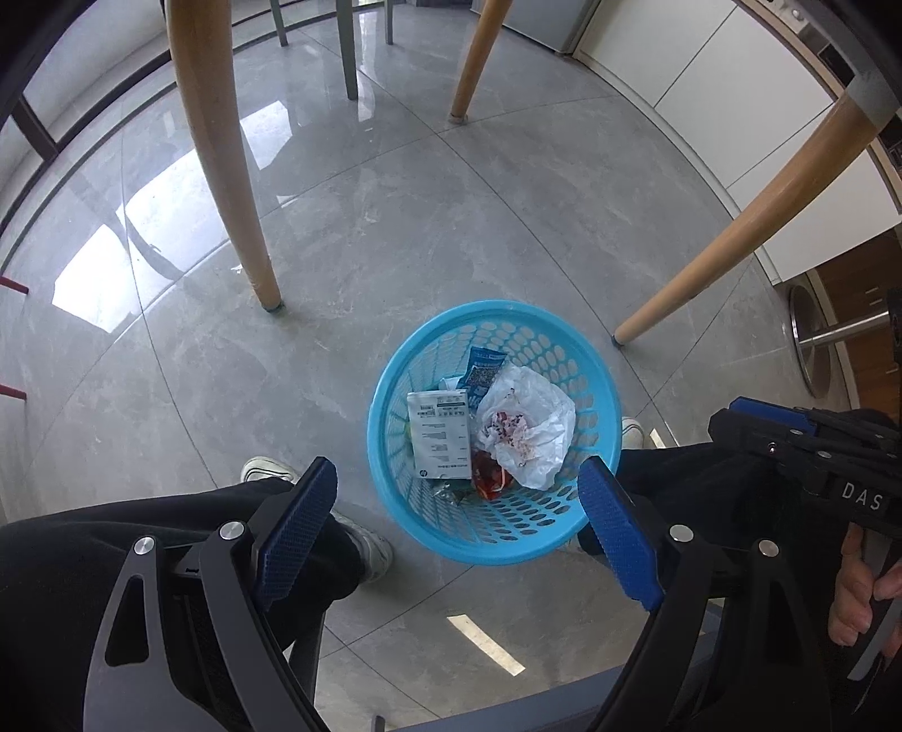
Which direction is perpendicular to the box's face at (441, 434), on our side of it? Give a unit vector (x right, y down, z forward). [-0.09, 0.13, -0.99]
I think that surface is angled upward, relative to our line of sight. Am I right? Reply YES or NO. NO
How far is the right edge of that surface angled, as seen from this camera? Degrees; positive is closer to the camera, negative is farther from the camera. 7
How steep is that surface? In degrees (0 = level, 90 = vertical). 24°
